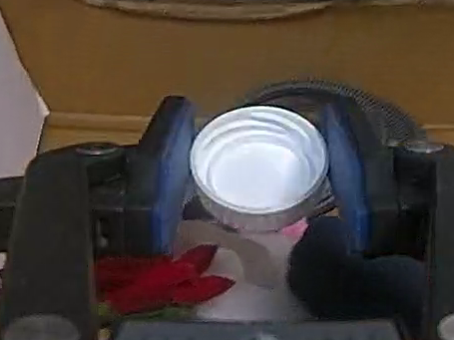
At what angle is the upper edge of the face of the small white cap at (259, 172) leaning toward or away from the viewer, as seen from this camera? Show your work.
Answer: Normal (right, down, forward): [0.03, -0.38, -0.93]
Result: away from the viewer by 22 deg
